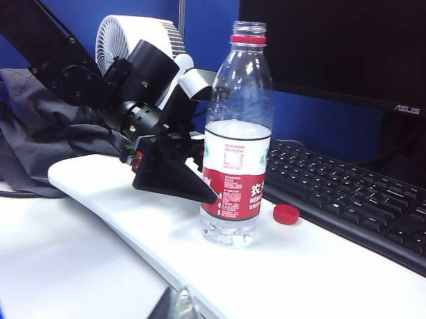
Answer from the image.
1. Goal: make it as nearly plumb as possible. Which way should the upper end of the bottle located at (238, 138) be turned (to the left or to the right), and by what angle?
Turn it right by 2°.
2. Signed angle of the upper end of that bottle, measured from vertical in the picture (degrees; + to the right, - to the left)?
4
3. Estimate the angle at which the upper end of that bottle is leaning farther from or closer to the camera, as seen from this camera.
Closer by 15°.
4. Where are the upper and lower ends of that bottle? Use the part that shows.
(246, 21) and (230, 246)
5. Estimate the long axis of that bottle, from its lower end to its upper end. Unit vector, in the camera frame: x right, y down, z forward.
(0.04, -0.95, -0.30)
